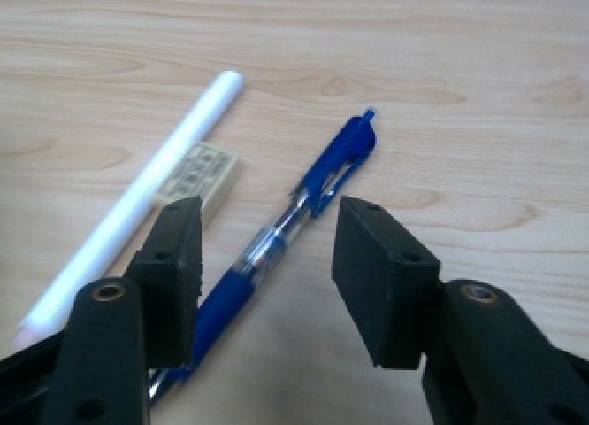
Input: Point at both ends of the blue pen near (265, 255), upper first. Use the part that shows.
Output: (374, 112) and (151, 401)
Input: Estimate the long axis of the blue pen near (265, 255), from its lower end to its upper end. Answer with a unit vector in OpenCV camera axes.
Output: (0.53, -0.69, 0.49)
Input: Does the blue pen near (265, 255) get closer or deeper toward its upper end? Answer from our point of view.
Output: Deeper.
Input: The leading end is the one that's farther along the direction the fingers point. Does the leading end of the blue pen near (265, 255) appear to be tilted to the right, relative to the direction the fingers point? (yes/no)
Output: Yes.
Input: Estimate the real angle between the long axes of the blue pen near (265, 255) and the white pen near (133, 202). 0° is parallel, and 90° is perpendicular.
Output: 9°.
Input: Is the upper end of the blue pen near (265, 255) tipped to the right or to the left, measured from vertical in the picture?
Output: Right.
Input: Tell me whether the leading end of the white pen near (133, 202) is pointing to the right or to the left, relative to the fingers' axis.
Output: Right.
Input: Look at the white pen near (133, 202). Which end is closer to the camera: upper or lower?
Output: Lower.
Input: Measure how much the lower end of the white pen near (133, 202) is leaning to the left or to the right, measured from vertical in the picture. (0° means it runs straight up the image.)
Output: Left by 38°.
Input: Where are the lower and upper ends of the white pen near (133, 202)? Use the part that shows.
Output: (19, 348) and (236, 72)
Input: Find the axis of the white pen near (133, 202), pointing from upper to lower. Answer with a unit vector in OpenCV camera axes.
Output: (-0.39, 0.76, -0.53)
